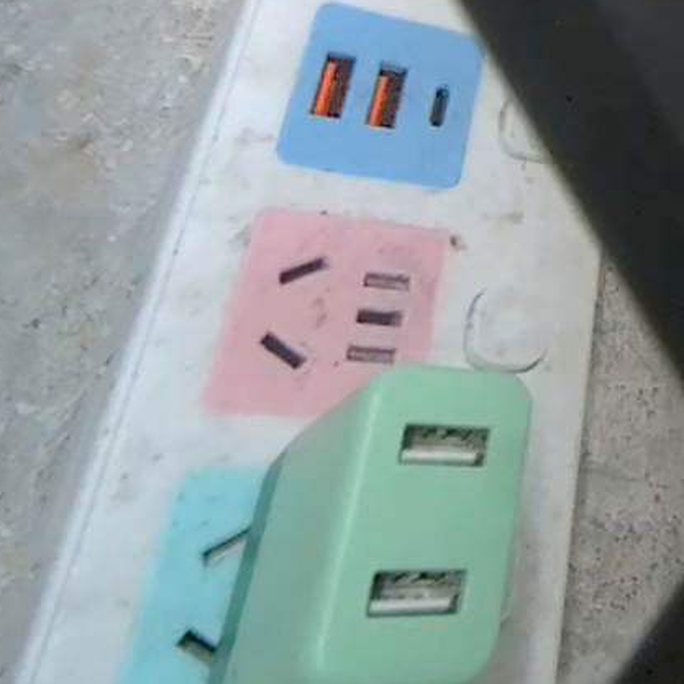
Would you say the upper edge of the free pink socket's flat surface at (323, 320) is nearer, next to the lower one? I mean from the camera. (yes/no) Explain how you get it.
Normal (right, down, forward): x=0.26, y=-0.29, z=-0.92
Result: No.
